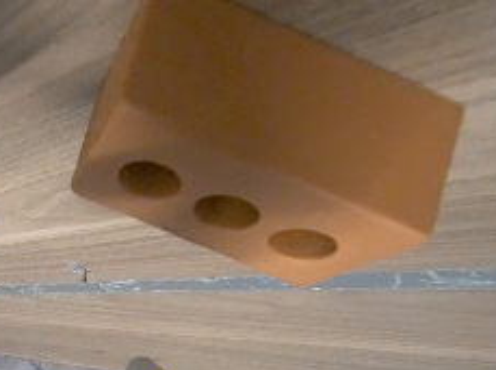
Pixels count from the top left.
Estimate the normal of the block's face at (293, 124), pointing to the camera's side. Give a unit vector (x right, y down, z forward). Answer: x=0.51, y=-0.33, z=-0.80
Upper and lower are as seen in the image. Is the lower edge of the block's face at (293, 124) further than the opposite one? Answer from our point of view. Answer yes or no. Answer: no
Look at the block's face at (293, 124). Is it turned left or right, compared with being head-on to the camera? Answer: right
